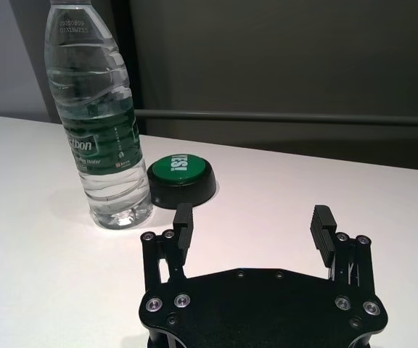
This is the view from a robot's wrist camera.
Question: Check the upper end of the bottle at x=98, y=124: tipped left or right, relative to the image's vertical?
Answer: Left.

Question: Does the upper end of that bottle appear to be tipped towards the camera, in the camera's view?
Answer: Yep.

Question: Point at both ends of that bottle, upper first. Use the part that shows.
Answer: x=68, y=0 and x=124, y=228

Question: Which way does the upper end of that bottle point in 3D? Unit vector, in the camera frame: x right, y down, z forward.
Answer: [-0.05, -0.88, -0.48]

